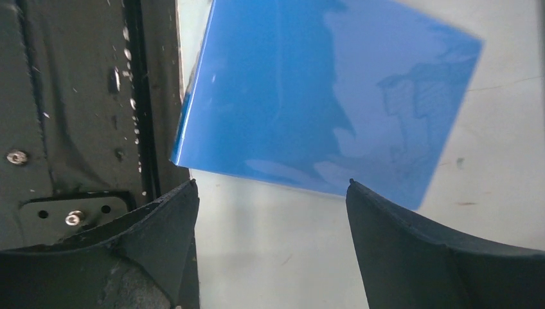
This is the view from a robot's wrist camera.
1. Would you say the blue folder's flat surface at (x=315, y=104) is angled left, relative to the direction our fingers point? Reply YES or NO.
NO
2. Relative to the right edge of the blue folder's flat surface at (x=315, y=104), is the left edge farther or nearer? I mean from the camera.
Nearer
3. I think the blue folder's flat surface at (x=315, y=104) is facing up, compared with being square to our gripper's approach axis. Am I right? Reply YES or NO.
YES
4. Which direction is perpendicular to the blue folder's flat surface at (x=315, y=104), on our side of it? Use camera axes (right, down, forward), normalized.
[0.29, 0.20, -0.94]
